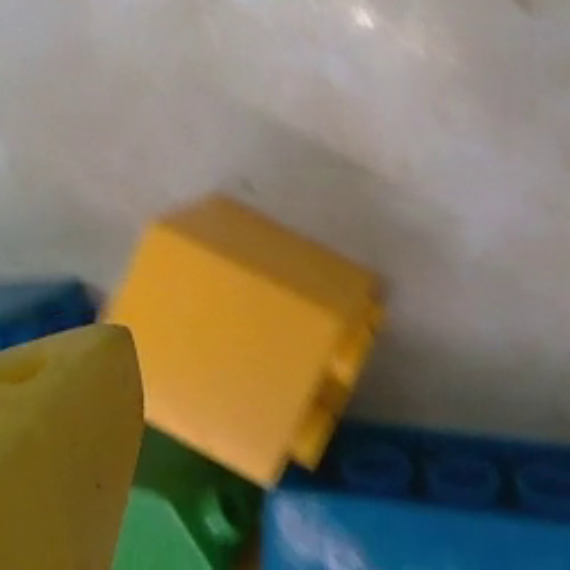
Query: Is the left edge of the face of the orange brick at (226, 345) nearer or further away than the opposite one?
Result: further away
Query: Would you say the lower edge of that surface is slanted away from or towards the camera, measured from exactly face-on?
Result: away
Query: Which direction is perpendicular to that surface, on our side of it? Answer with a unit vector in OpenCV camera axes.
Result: [-0.25, 0.23, -0.94]
